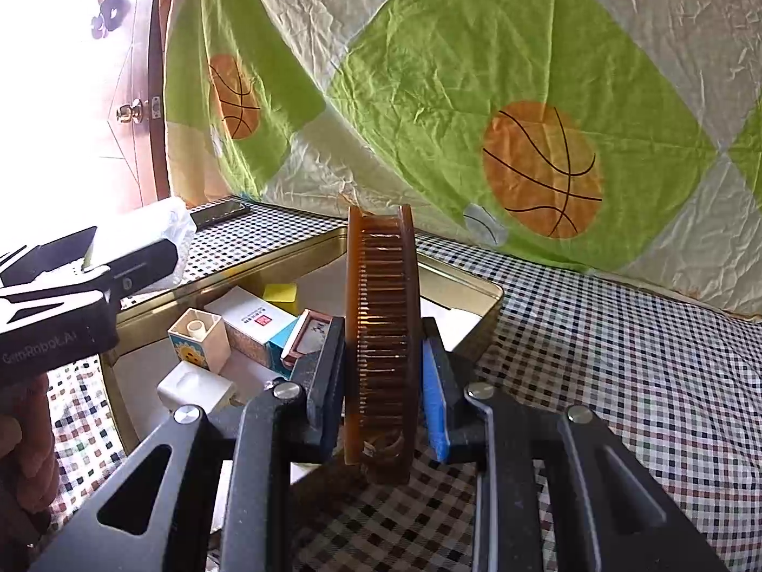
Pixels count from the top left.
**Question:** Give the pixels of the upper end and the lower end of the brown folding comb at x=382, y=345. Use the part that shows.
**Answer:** x=383, y=205 and x=381, y=484

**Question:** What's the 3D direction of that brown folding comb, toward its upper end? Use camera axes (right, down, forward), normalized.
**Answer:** [0.01, -0.98, 0.20]

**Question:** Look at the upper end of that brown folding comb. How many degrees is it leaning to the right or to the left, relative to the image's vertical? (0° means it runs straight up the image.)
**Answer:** 0°

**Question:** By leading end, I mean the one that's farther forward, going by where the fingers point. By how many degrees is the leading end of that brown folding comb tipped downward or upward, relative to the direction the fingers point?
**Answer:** 56° up

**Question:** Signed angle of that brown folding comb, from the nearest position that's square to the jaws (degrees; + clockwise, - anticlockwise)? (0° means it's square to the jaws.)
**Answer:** 0

